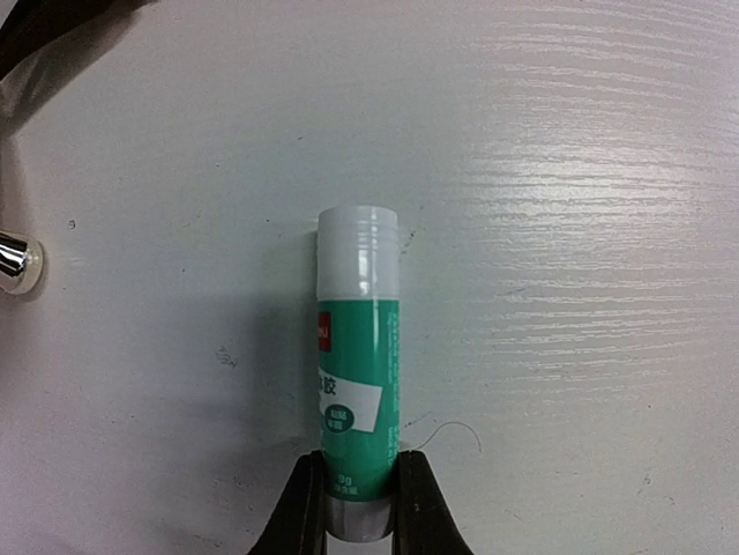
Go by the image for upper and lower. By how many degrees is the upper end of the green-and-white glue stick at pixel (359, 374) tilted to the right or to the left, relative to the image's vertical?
1 degree to the left.
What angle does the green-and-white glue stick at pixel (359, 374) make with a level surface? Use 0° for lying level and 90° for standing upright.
5 degrees.
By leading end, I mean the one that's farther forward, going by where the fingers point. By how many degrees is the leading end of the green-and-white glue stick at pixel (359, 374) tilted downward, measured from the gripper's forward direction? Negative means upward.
-59
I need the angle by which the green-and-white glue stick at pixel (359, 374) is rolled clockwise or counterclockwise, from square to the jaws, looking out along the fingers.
1 degree counterclockwise.
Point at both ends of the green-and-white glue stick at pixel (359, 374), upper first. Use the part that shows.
(356, 206) and (362, 541)
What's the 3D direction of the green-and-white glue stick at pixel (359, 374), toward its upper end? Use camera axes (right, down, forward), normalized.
(-0.02, -1.00, 0.08)
